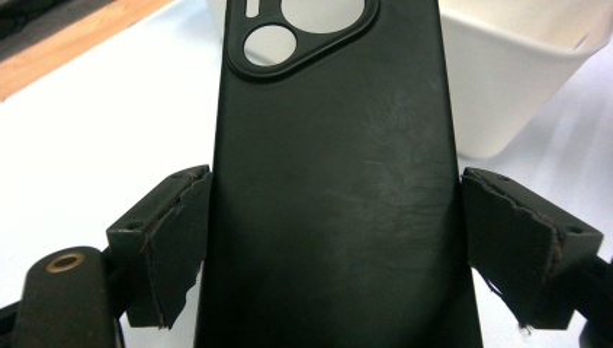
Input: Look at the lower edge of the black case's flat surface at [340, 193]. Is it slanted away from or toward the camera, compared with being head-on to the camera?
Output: toward
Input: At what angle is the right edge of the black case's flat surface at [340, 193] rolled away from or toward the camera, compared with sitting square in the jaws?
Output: away by 1 deg
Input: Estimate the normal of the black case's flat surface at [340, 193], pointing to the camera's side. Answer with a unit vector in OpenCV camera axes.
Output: [0.02, -0.22, -0.97]
